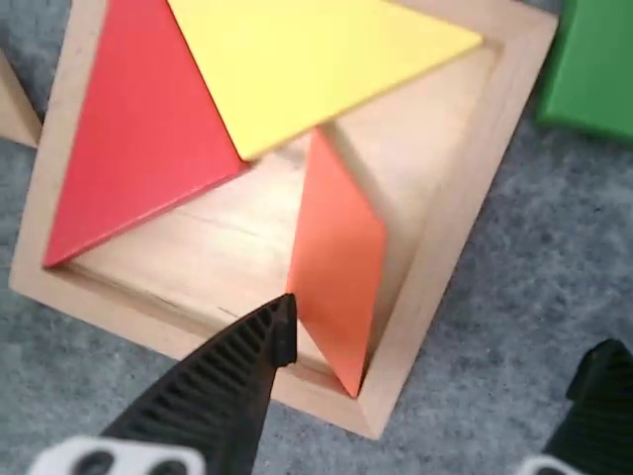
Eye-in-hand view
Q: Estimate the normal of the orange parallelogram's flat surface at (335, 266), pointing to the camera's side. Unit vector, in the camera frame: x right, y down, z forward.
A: x=-0.26, y=0.15, z=-0.95
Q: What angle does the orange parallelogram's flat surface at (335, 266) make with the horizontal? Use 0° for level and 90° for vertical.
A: 6 degrees.
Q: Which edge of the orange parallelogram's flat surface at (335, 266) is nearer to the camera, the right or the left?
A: The right edge.
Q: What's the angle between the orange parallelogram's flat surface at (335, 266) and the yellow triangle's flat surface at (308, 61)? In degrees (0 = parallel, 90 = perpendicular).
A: 7 degrees.
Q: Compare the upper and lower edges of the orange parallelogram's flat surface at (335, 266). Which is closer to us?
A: The upper edge.
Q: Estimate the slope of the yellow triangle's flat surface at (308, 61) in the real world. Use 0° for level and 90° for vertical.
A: 2 degrees.
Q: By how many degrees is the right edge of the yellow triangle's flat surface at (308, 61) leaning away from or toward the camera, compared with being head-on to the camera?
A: 9 degrees toward the camera.
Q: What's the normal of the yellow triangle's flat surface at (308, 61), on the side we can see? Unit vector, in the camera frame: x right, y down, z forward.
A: x=-0.13, y=0.17, z=-0.98
